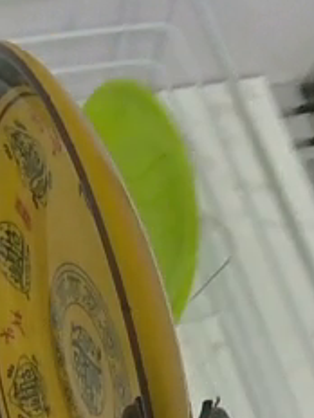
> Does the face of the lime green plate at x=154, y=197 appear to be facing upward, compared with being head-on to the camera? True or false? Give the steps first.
Normal (right, down, forward): [-0.85, -0.10, -0.52]
Result: True.
